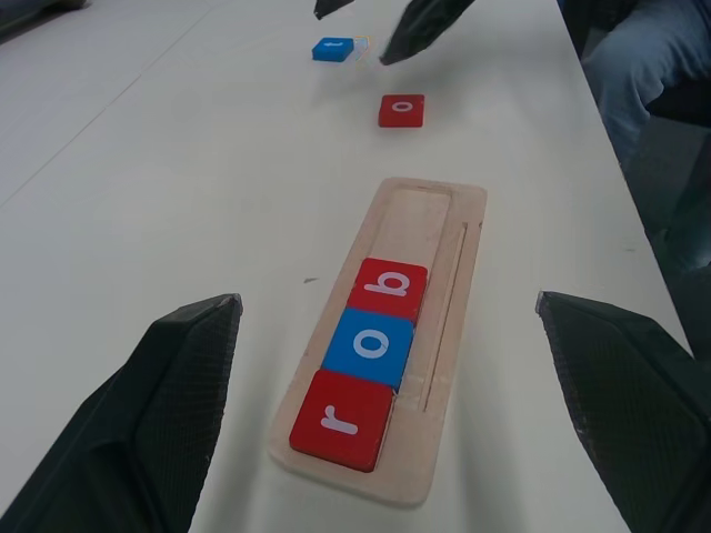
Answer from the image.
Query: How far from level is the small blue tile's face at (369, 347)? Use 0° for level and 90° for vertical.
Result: 1°
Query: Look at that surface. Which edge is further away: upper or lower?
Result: upper
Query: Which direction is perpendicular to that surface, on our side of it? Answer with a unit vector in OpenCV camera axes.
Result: x=-0.06, y=-0.68, z=-0.73
